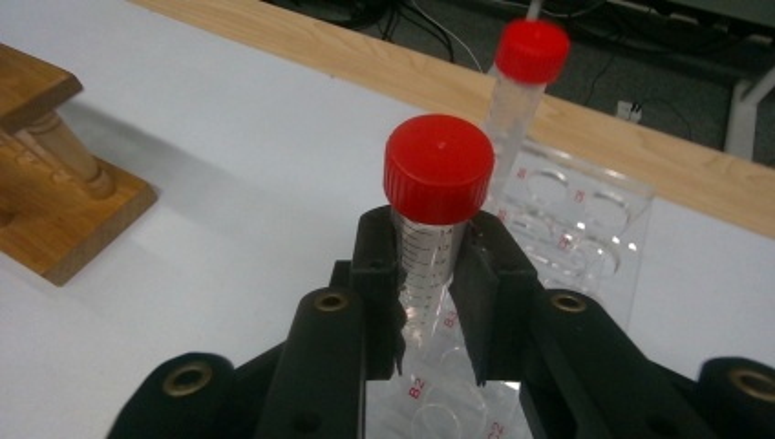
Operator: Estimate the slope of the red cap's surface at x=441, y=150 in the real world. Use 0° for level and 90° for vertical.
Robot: 3 degrees
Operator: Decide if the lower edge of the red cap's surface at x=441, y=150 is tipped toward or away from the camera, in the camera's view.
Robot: toward the camera
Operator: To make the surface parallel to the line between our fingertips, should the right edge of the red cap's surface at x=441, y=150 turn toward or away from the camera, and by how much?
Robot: turn it 1 degree toward the camera
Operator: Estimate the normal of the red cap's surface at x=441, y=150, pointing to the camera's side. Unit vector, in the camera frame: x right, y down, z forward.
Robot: [0.03, -0.55, -0.84]
